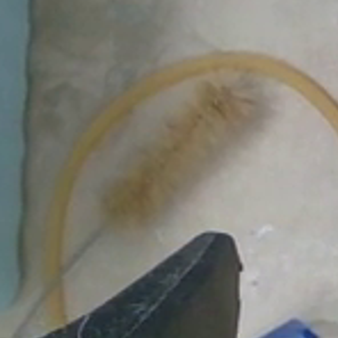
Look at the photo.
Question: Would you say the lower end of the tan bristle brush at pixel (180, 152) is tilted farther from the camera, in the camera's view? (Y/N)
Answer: Y

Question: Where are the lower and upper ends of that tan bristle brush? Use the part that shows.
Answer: (109, 225) and (249, 81)

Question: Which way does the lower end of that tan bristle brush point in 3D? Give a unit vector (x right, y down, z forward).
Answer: [-0.67, 0.71, 0.21]

